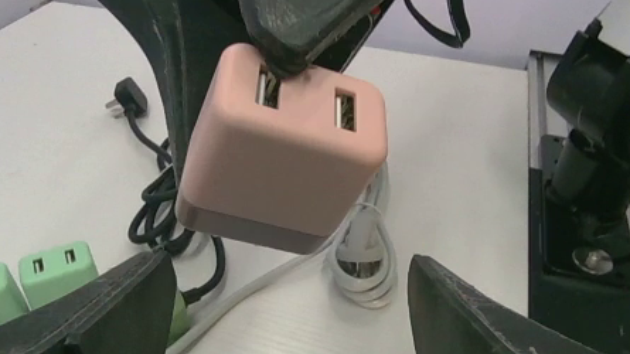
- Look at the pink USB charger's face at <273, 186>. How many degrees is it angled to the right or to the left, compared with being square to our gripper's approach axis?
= Left by 1°
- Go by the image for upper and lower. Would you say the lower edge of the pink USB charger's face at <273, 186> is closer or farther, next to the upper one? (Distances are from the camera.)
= Farther
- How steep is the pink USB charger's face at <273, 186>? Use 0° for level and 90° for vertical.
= 81°
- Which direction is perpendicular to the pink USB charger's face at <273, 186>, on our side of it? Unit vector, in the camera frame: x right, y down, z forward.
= [-0.02, 0.73, -0.69]
